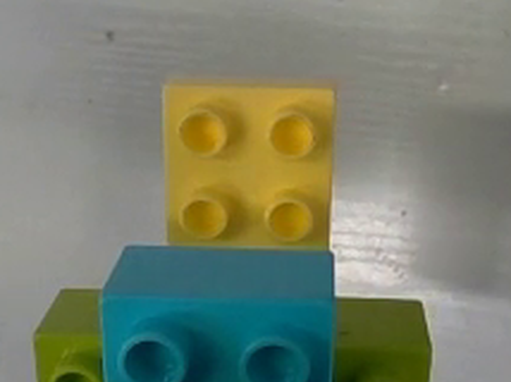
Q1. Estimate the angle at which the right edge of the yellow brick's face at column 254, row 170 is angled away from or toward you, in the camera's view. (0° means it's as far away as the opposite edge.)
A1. Toward by 2°.

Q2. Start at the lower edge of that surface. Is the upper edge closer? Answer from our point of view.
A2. Yes.

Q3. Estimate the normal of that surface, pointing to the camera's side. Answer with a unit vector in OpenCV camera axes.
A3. [-0.03, 0.31, -0.95]

